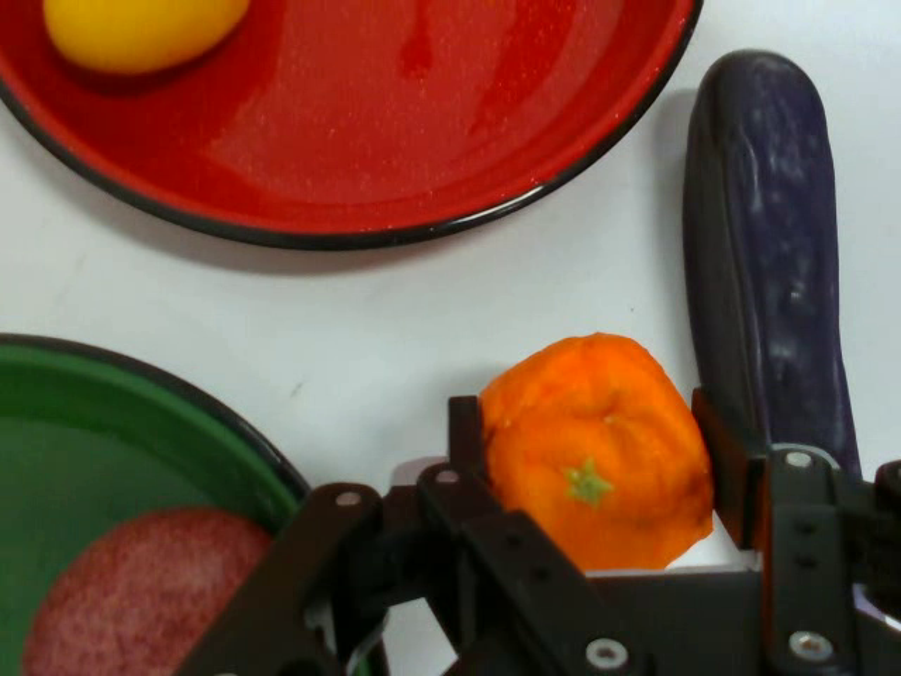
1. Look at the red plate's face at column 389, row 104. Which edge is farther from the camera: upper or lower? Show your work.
Normal (right, down, forward): [0.04, -0.32, -0.95]
Result: Upper.
